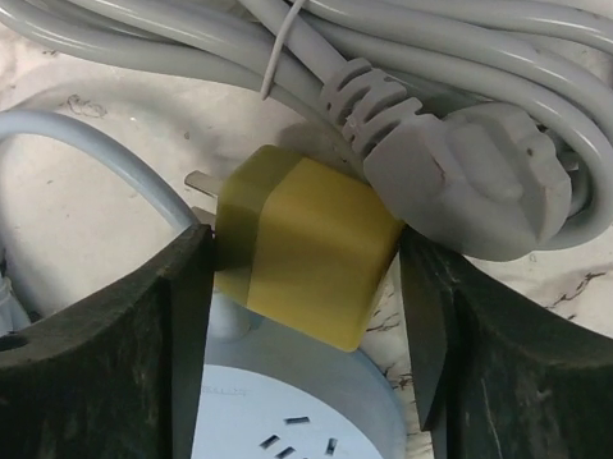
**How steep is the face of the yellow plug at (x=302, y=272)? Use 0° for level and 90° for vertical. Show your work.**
Normal (right, down, forward): (-0.32, 0.49, -0.81)
Up: (-0.21, 0.51, -0.84)
Result: 7°

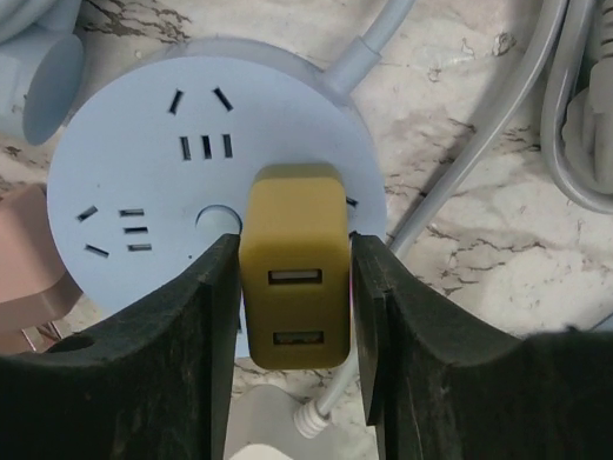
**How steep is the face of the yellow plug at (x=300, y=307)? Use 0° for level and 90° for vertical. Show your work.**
Normal (right, down, forward): (-0.02, 0.45, -0.89)
Up: (-0.01, 0.48, -0.88)
Result: 2°

